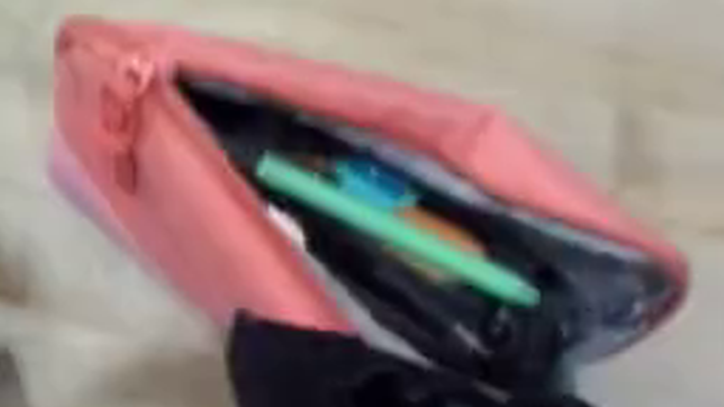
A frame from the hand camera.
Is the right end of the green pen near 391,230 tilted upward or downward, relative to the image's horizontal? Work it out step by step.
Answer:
Ends: right 537,302; left 258,164
Result: Down.
